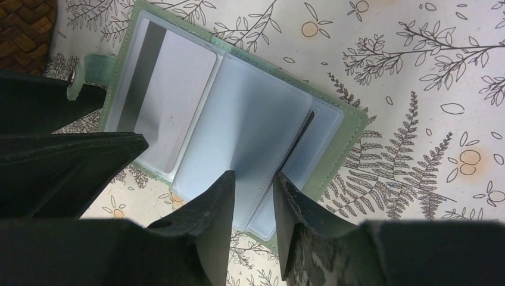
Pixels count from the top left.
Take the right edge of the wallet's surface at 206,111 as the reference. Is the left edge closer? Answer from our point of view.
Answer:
no
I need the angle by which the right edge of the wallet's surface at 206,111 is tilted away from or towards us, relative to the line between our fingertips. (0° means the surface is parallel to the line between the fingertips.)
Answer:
17° towards us
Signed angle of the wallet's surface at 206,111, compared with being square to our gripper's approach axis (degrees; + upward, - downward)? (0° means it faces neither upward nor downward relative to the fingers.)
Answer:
40
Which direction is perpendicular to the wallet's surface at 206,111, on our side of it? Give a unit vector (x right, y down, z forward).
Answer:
x=-0.32, y=0.15, z=-0.94
